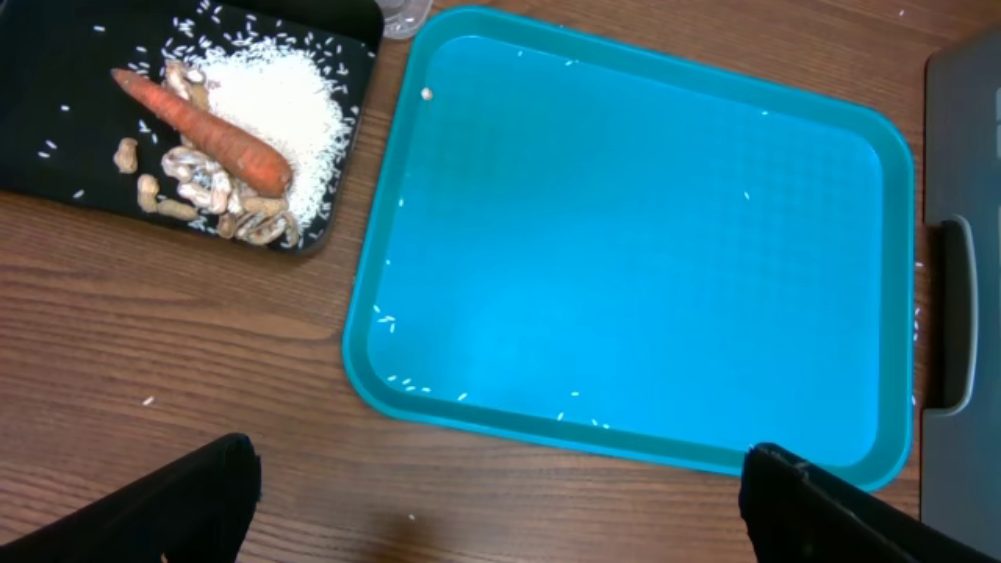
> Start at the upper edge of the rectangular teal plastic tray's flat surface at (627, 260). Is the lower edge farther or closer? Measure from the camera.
closer
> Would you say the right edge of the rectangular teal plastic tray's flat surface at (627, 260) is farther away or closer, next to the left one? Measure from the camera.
farther away
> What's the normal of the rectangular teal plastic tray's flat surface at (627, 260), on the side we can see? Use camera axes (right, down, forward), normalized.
[0.14, -0.16, -0.98]
